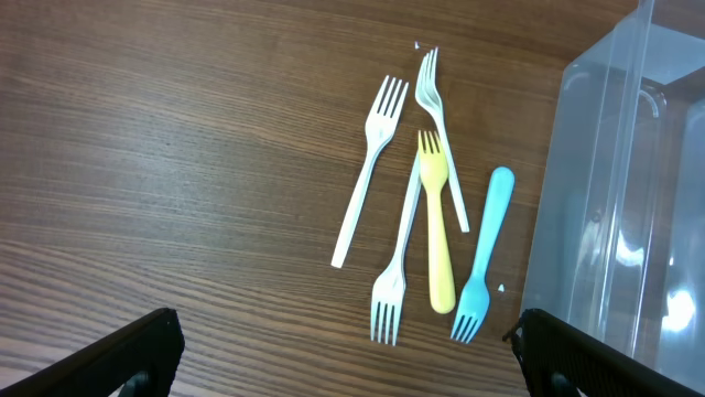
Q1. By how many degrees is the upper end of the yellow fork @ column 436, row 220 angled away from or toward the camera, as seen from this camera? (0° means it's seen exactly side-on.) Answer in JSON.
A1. {"direction": "away", "degrees": 4}

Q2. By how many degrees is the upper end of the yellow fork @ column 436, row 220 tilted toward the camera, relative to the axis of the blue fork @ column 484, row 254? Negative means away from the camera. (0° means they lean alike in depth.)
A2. 7

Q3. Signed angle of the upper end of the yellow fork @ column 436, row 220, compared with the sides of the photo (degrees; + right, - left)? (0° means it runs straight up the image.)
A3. -4

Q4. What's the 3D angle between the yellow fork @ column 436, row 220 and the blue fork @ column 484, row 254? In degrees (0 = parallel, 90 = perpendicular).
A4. 19 degrees.

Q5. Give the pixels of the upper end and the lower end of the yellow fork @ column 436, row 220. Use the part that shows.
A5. column 430, row 130 and column 443, row 313

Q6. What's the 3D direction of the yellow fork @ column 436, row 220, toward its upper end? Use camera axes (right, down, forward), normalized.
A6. (-0.04, -0.99, 0.14)

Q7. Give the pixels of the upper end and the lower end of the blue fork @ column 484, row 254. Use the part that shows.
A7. column 504, row 167 and column 463, row 343

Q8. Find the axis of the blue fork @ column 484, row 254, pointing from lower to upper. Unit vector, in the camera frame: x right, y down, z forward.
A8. (0.29, -0.94, 0.17)

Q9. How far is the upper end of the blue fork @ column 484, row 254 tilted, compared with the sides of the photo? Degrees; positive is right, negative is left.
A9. 13

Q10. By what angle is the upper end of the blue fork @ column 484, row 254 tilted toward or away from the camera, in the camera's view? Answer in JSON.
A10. {"direction": "away", "degrees": 8}

